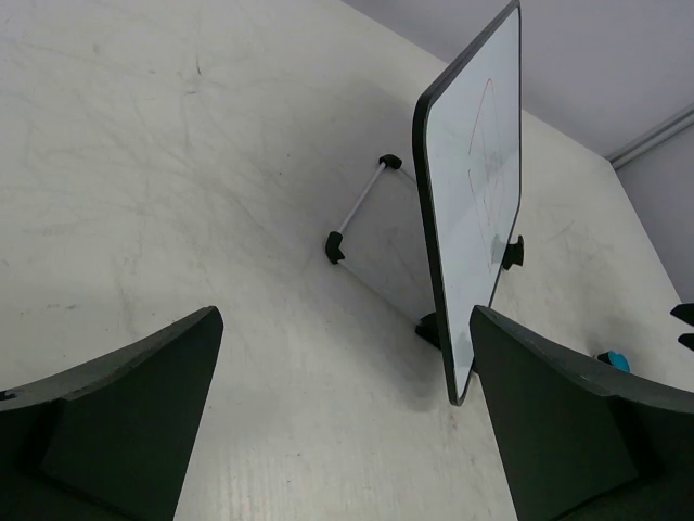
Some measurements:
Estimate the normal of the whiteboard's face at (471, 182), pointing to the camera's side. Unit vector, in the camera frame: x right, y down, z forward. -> x=0.88, y=0.09, z=-0.47
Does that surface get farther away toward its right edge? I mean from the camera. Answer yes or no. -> yes
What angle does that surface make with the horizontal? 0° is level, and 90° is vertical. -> 40 degrees
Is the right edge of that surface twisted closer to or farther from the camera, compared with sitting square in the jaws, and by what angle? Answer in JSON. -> {"direction": "farther", "degrees": 62}
